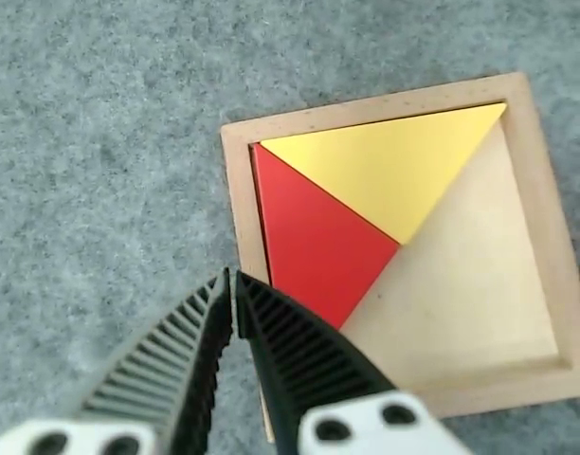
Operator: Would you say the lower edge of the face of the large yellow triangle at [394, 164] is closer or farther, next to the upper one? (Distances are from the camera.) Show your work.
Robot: Normal (right, down, forward): (-0.02, -0.15, -0.99)
Result: Closer.
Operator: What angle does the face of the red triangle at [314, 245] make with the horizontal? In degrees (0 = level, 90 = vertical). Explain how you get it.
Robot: Normal (right, down, forward): (-0.03, -0.14, -0.99)
Up: (-0.02, -0.16, -0.99)
Result: 1 deg.
